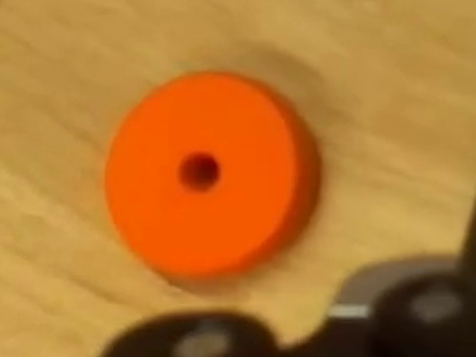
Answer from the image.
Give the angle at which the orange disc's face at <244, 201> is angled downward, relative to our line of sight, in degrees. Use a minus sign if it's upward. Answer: -3
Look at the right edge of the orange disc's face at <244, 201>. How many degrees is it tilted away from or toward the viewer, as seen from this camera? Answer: 21 degrees toward the viewer.
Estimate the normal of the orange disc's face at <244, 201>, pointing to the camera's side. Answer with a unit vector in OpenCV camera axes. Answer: x=-0.36, y=-0.07, z=-0.93
